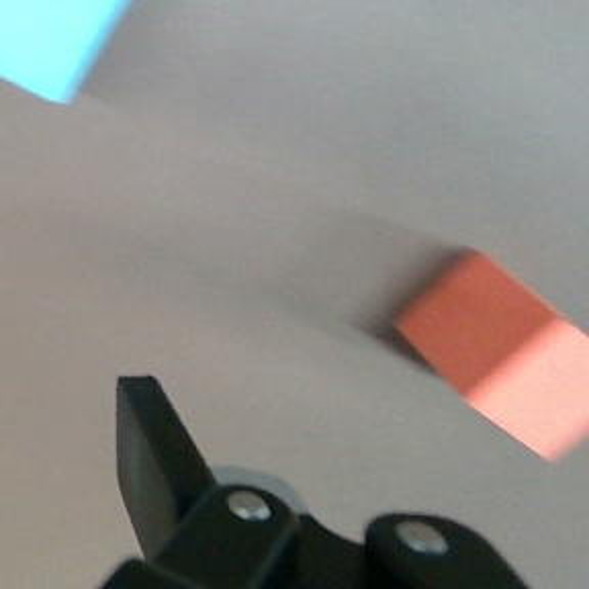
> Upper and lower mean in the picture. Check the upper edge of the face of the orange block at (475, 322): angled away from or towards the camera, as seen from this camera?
Away.
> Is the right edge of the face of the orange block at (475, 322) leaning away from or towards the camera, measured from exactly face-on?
Towards.
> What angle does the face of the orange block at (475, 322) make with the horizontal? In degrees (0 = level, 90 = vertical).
88°.
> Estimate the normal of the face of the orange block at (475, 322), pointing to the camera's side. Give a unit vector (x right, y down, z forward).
[-0.64, -0.40, -0.66]
